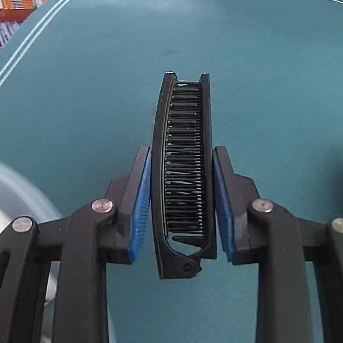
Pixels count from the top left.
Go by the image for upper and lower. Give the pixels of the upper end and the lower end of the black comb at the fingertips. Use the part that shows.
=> x=180, y=72 and x=185, y=278
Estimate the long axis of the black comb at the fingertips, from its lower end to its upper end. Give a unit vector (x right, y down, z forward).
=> (0.00, -0.96, 0.28)
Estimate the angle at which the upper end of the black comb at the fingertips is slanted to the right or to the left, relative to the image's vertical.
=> 1 degree left
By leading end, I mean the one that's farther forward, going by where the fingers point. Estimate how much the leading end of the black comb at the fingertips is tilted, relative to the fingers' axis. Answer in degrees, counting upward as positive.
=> 40
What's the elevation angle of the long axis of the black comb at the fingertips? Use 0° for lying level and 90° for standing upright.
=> 10 degrees
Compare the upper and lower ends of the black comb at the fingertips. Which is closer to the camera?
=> lower
